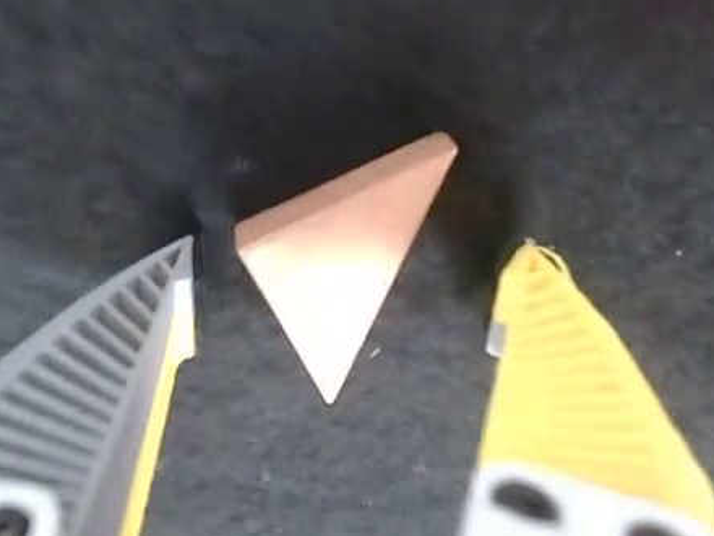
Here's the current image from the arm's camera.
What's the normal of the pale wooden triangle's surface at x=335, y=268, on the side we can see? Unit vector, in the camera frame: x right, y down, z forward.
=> (0.24, 0.58, -0.78)
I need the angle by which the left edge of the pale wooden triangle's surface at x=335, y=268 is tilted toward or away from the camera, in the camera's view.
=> 15° toward the camera
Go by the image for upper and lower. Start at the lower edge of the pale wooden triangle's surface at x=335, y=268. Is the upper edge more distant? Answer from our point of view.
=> No
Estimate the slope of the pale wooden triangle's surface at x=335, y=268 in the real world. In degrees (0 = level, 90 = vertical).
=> 3°
